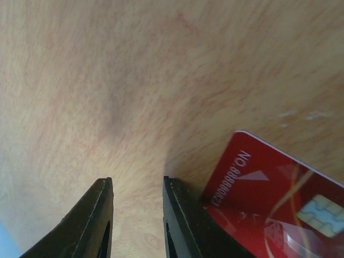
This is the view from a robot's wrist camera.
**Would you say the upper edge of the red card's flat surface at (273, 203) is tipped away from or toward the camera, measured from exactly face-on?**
Toward the camera.

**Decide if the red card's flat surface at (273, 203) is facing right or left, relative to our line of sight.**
Left.

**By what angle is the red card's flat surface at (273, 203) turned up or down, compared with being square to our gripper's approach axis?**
Down by 6 deg.

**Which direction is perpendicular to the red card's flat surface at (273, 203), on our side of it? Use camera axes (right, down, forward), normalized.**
x=-0.56, y=0.47, z=-0.68

